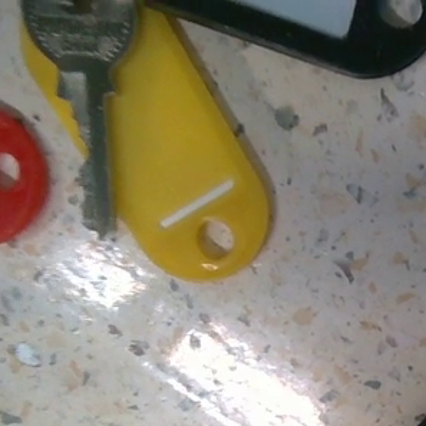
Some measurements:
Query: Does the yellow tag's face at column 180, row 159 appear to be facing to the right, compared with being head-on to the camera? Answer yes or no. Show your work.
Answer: Normal (right, down, forward): x=-0.34, y=0.03, z=-0.94
Result: no
